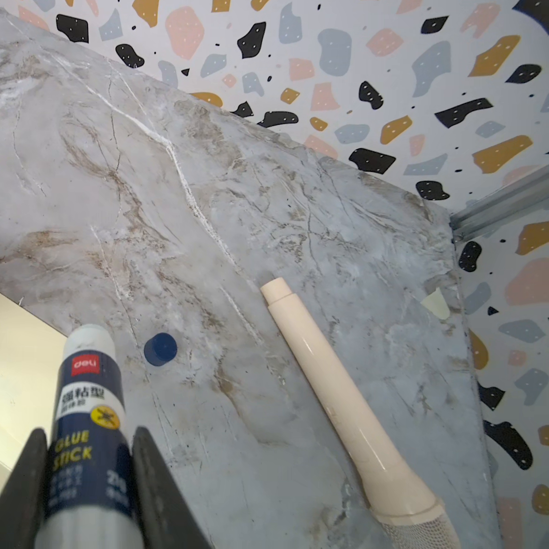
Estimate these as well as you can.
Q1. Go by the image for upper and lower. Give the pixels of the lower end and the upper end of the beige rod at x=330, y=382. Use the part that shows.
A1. x=417, y=524 and x=269, y=282

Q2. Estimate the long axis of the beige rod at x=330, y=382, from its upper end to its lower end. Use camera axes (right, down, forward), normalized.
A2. (0.49, 0.85, -0.19)

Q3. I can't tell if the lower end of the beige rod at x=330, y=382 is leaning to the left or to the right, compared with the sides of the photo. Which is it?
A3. Right

